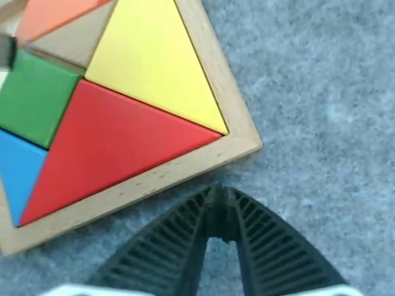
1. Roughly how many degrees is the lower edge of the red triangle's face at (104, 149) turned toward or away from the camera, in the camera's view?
toward the camera by 4 deg
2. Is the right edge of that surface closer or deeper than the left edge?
closer
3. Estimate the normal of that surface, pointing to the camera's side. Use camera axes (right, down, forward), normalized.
(-0.28, -0.06, -0.96)
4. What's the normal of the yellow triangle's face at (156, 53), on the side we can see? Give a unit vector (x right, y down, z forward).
(-0.27, -0.08, -0.96)
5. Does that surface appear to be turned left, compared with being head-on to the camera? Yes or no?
yes
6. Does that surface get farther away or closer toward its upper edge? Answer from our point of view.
farther away
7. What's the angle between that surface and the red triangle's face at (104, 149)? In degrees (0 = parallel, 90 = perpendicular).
1 deg
